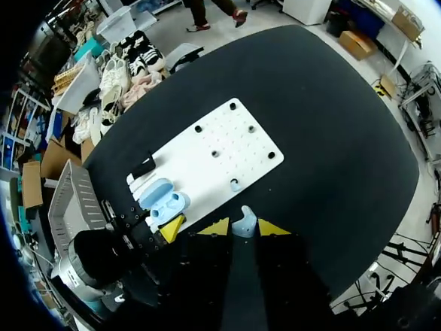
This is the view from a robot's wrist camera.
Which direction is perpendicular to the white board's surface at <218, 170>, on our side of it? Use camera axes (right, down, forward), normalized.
x=-0.16, y=-0.15, z=-0.98
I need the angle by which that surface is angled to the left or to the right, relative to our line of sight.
10° left
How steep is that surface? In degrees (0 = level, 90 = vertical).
0°
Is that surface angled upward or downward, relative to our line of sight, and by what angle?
7° up
